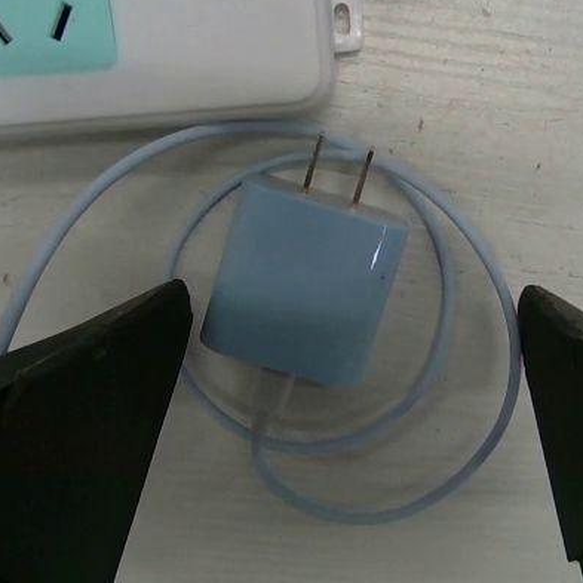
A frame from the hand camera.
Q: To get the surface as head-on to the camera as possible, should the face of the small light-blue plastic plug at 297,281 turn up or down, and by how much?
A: Turn it 13° up.
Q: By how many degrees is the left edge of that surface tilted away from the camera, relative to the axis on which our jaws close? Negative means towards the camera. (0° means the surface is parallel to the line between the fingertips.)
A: 0
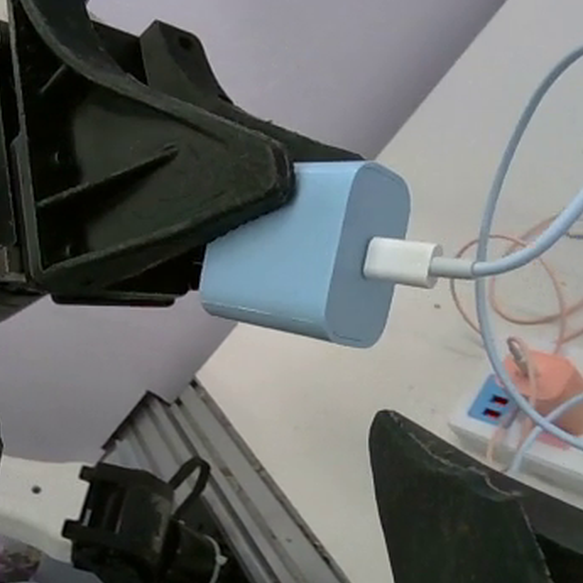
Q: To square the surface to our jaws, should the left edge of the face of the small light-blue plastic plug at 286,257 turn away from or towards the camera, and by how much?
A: Turn it 42° towards the camera.
